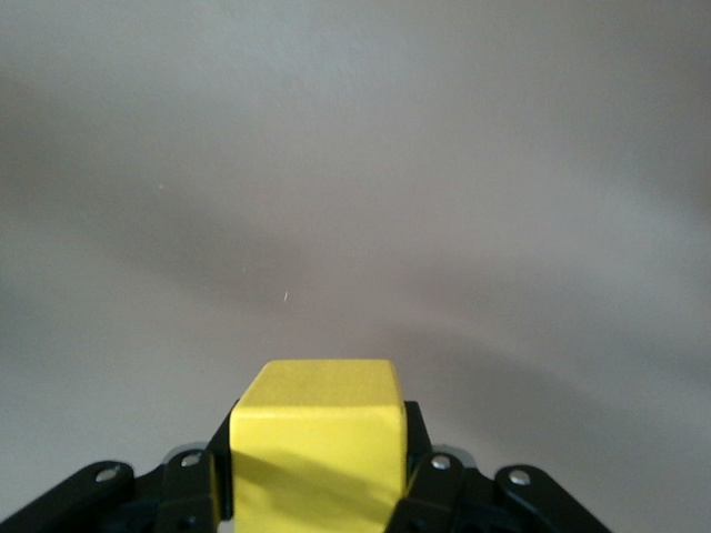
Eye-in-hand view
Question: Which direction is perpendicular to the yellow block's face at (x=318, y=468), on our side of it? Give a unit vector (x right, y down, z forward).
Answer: x=-0.01, y=0.09, z=-1.00

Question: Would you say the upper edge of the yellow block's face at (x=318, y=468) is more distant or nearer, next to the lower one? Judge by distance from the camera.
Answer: nearer

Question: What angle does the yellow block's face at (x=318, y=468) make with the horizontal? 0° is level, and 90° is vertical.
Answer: 12°

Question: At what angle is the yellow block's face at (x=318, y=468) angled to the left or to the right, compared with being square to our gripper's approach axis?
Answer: 1° to the left

